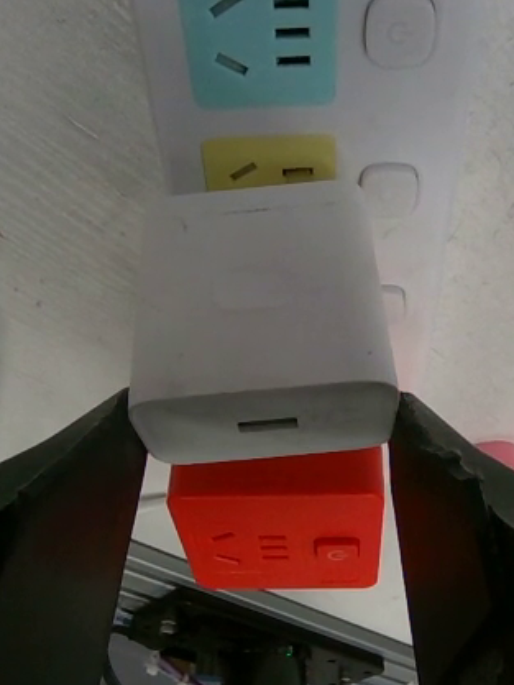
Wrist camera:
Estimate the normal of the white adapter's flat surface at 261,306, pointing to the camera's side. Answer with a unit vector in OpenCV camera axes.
[-0.15, -0.52, -0.84]
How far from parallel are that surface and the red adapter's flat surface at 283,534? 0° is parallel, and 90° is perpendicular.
77°
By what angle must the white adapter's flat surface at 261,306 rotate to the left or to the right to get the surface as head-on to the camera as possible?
turn it right by 10°
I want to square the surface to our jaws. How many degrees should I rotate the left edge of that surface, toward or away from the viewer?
turn it toward the viewer by 6°
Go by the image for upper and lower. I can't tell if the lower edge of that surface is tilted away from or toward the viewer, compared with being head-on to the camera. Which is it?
toward
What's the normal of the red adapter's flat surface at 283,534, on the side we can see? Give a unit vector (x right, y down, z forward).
[-0.06, 0.71, -0.71]
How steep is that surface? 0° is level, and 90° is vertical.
1°
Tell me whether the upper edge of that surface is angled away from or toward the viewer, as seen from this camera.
toward
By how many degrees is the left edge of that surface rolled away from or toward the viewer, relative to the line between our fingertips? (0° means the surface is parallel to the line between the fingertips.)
away by 1°
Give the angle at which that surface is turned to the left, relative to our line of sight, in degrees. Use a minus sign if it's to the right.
3
